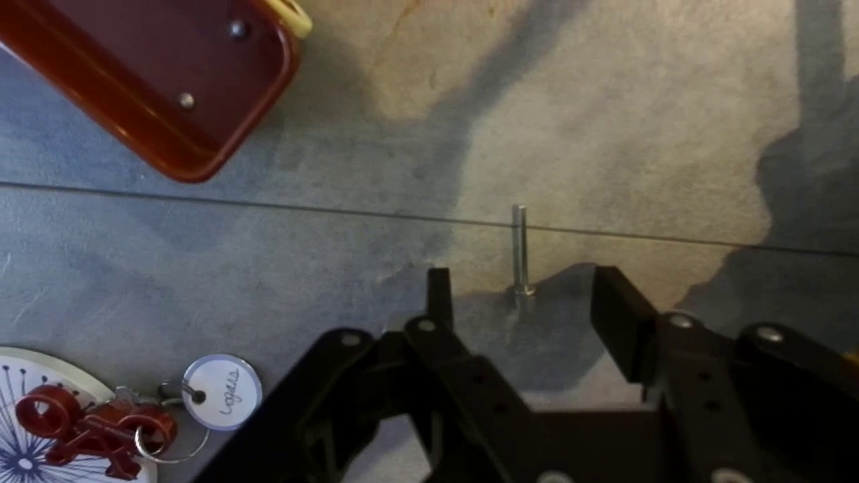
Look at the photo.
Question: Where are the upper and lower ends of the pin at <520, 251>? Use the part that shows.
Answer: <518, 204> and <522, 298>

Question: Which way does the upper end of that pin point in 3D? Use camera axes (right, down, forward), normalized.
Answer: (-0.10, -0.93, -0.34)

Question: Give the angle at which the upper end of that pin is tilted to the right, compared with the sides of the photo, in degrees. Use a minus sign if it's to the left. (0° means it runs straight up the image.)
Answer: -2

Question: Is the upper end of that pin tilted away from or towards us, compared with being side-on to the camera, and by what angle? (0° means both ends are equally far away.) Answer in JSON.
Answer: {"direction": "towards", "degrees": 22}

